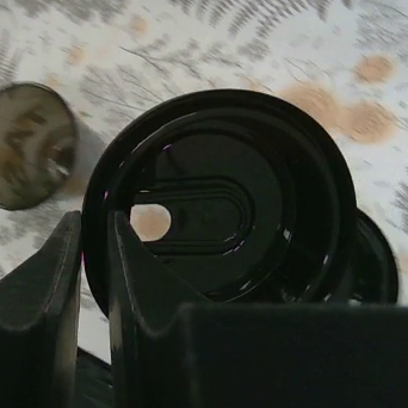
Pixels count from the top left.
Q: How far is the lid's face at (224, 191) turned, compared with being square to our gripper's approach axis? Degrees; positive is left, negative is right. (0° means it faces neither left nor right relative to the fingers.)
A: -4
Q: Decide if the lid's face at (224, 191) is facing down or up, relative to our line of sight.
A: Down.
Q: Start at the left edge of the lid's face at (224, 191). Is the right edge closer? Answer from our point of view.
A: No.
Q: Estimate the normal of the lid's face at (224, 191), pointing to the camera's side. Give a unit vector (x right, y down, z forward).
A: [0.24, 0.48, -0.84]
